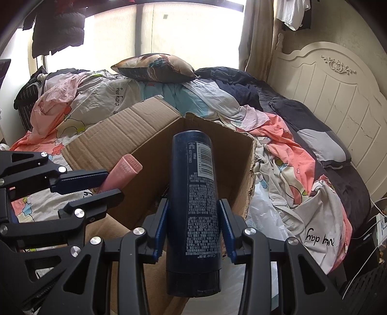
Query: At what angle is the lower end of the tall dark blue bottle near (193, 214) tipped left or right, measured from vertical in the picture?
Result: 1 deg right
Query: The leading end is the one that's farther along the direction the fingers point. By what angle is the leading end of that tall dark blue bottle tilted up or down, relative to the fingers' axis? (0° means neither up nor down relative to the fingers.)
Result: 46 deg up
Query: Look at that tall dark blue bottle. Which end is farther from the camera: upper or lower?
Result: the upper end
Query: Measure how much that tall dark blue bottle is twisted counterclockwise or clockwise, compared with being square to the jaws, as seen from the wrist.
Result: 2 deg counterclockwise
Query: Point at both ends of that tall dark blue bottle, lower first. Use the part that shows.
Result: (195, 297) and (191, 130)
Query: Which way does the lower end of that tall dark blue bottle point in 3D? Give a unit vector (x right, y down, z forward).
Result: x=0.02, y=0.85, z=-0.53
